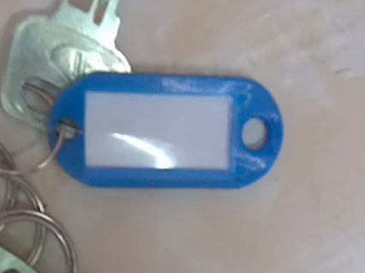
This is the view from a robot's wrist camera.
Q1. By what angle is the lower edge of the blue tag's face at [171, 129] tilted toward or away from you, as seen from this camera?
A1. 1 degree toward me

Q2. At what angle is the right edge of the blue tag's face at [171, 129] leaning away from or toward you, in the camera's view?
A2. 6 degrees away from me

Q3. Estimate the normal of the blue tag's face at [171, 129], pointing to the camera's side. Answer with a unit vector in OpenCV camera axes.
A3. x=0.13, y=0.00, z=-0.99

